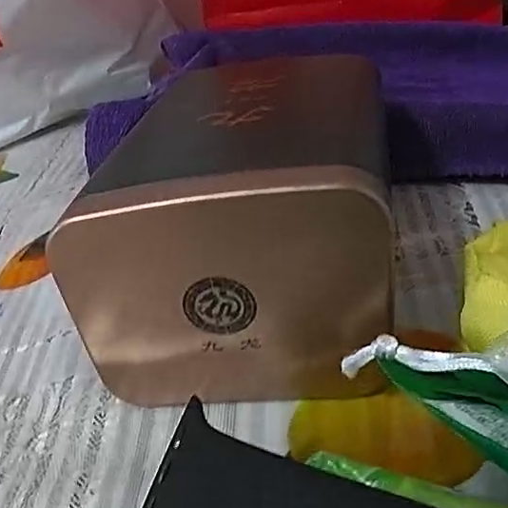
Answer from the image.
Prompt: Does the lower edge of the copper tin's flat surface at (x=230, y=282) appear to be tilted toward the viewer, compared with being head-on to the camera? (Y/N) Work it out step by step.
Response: Normal (right, down, forward): x=-0.13, y=0.51, z=-0.85
Result: N

